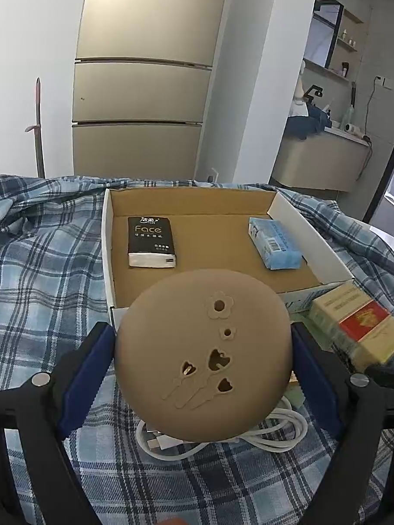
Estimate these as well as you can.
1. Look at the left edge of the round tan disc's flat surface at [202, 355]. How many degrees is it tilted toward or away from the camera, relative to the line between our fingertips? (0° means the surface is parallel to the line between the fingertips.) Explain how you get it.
Normal (right, down, forward): (-0.07, -0.54, -0.84)
Line between the fingertips: (1.00, 0.01, 0.00)
Result: 4 deg away from the camera
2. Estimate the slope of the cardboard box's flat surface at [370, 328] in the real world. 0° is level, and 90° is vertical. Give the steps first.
Normal (right, down, forward): (-0.05, -0.80, -0.60)
Up: (0.16, -0.75, -0.64)
Result: 12 deg
